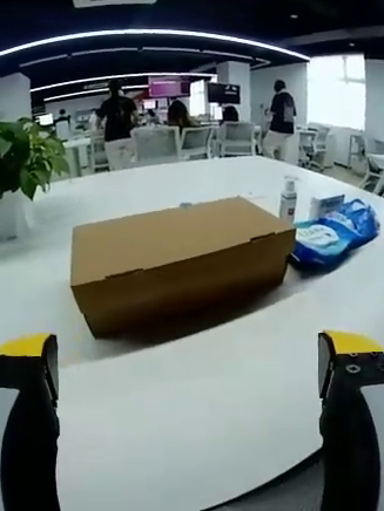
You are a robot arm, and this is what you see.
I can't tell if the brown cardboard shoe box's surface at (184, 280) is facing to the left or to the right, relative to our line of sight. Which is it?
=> to the right
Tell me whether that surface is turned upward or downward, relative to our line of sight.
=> downward
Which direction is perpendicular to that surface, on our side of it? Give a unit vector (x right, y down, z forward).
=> [0.38, 0.52, -0.76]
